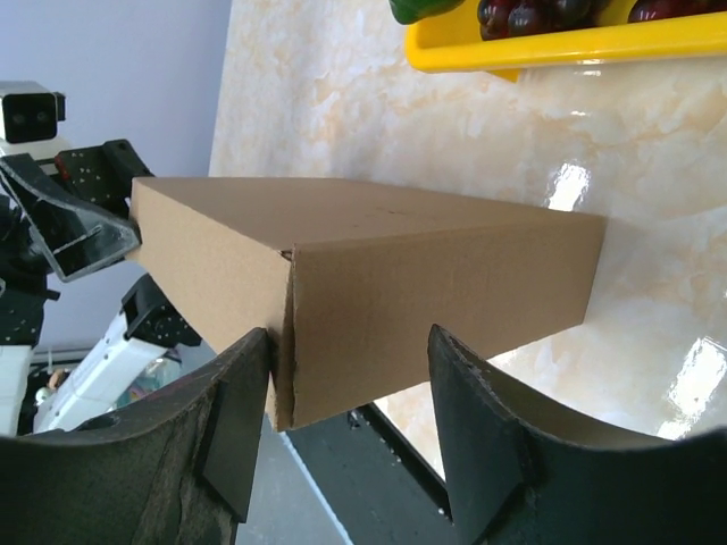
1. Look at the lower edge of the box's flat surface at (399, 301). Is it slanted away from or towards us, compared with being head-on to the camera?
away
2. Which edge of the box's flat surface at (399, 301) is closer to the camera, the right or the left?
left
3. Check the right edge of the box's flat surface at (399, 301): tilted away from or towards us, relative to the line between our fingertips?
away
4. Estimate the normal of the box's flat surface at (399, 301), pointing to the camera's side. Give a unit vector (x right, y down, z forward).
(0.61, 0.22, -0.76)
